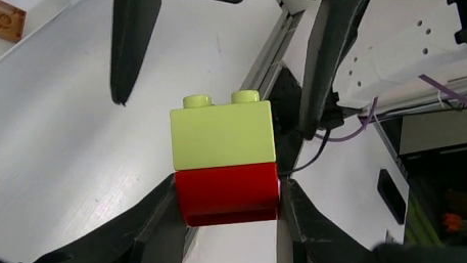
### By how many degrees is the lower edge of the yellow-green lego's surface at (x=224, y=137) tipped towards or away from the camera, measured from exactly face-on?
3 degrees towards

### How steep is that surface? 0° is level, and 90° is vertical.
55 degrees

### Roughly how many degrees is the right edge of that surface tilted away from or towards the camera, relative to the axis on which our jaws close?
4 degrees towards

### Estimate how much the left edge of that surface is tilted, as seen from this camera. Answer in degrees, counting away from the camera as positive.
6

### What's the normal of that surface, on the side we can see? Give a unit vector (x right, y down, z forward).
(-0.09, -0.06, -0.99)

